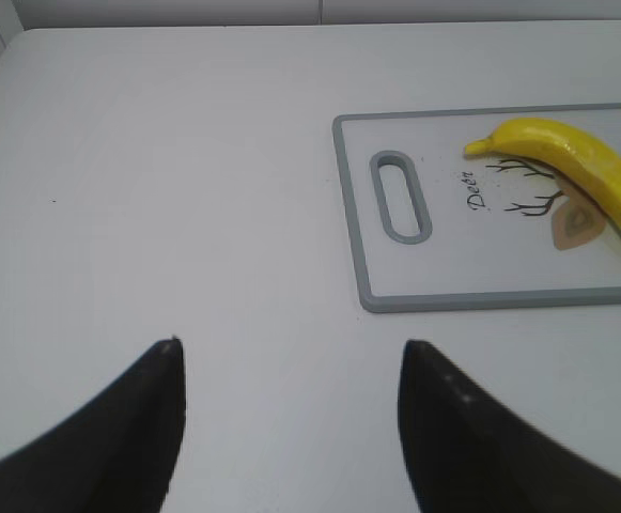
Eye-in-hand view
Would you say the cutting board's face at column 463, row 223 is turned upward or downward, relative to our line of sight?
up

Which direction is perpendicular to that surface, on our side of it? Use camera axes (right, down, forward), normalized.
x=0.02, y=-0.61, z=-0.79

